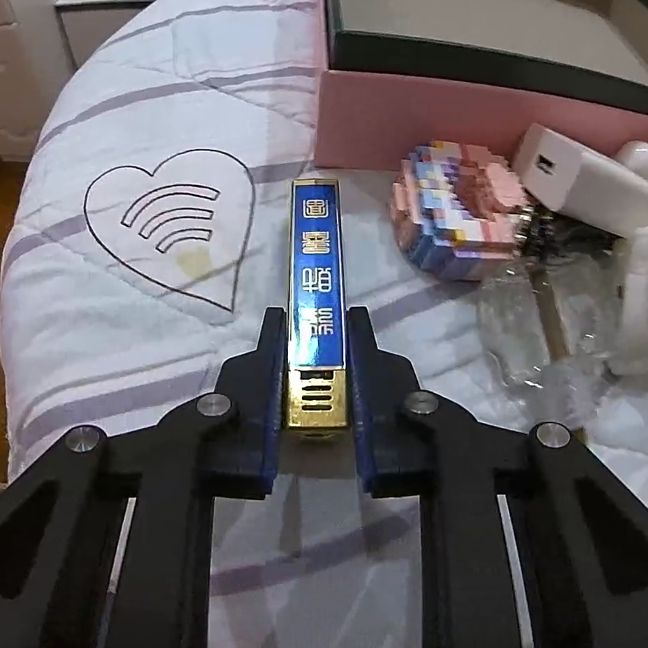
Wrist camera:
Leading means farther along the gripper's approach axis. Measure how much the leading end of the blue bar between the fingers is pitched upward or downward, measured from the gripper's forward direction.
34° upward

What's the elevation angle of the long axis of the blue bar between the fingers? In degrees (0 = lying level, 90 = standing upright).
4°

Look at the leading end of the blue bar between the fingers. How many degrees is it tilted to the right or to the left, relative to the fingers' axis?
1° to the left

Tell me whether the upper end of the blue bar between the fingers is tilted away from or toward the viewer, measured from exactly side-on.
away from the viewer

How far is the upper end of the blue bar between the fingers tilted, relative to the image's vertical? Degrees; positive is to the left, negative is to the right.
1

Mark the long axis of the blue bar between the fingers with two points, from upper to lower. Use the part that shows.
<313, 178> and <320, 434>

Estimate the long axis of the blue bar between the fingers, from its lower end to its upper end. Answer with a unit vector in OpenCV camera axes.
(-0.03, -0.90, 0.43)

